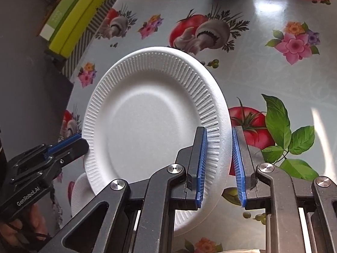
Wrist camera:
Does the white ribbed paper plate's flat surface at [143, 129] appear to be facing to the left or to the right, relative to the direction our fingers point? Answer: left
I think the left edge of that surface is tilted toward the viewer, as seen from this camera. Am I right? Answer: no
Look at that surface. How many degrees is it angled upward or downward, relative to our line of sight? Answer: 9° up
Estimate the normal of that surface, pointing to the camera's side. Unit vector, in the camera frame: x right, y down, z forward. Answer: x=-0.57, y=-0.12, z=-0.82
